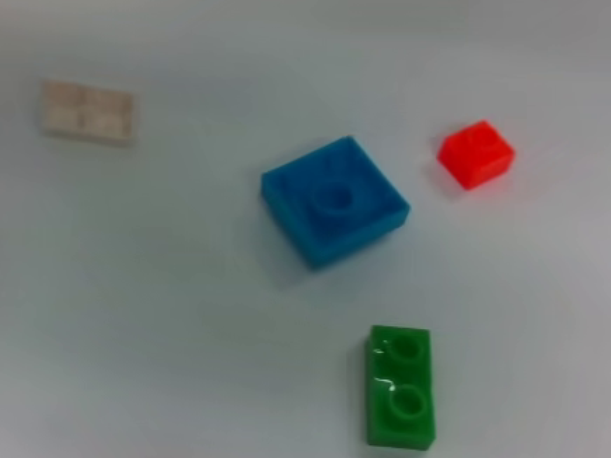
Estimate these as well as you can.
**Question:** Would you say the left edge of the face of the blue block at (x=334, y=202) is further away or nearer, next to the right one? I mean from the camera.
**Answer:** nearer

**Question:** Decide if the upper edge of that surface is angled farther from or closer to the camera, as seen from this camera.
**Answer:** farther

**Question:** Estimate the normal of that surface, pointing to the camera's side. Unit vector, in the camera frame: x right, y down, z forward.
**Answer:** (0.12, -0.54, -0.83)

